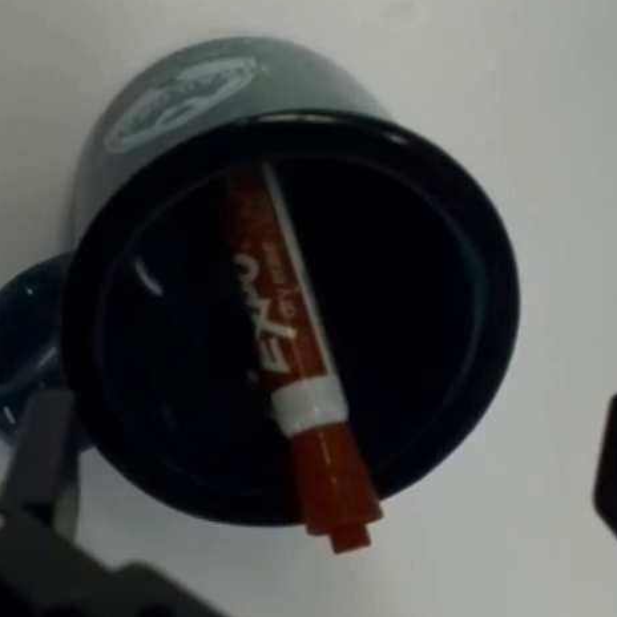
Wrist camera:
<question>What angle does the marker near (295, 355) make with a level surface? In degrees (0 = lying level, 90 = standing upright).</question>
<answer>43 degrees</answer>
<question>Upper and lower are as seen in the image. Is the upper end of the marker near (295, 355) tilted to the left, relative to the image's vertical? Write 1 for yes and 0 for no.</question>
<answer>1</answer>
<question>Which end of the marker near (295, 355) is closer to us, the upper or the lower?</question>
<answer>lower</answer>
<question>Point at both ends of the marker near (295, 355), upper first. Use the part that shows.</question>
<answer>(241, 166) and (351, 549)</answer>
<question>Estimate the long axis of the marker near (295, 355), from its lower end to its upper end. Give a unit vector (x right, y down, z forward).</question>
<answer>x=-0.27, y=-0.93, z=0.23</answer>
